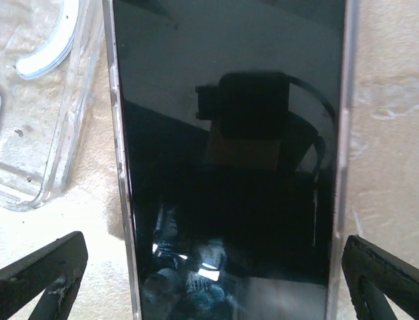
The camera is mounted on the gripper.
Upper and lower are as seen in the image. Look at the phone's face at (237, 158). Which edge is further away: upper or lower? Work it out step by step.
Normal (right, down, forward): (-0.11, 0.20, -0.97)
Result: The lower edge.
